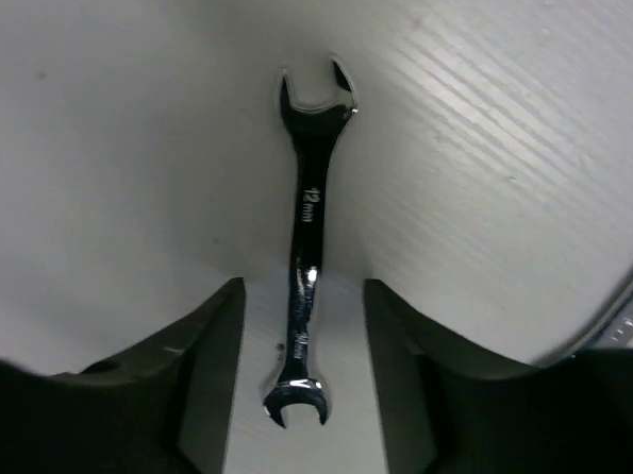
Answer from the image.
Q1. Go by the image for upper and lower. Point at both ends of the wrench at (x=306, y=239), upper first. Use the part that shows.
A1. (x=321, y=57) and (x=290, y=428)

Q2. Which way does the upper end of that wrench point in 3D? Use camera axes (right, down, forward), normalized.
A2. x=0.08, y=-0.89, z=-0.46

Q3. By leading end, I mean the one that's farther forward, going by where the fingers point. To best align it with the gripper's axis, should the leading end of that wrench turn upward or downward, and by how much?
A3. Turn it downward by 67 deg.

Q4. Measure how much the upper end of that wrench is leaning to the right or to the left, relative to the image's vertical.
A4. To the right by 5 deg.

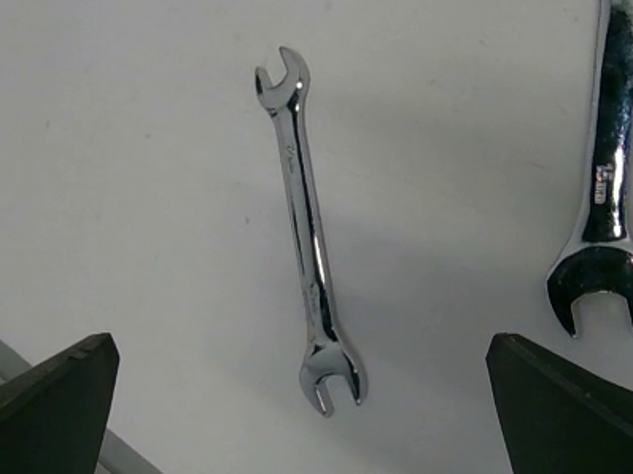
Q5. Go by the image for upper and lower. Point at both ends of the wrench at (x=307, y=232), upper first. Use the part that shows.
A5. (x=278, y=47) and (x=335, y=415)

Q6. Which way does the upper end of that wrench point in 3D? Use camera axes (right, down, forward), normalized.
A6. x=-0.15, y=-0.99, z=0.07

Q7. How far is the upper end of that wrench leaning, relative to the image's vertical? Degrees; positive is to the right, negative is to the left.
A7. -9

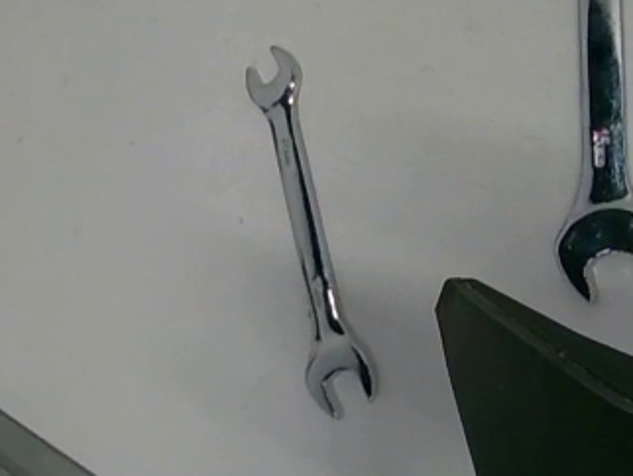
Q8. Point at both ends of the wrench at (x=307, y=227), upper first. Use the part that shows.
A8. (x=266, y=48) and (x=350, y=414)

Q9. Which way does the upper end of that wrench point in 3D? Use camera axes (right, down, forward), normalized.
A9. x=-0.22, y=-0.96, z=0.15

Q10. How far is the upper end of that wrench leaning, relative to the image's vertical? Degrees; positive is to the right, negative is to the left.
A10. -13

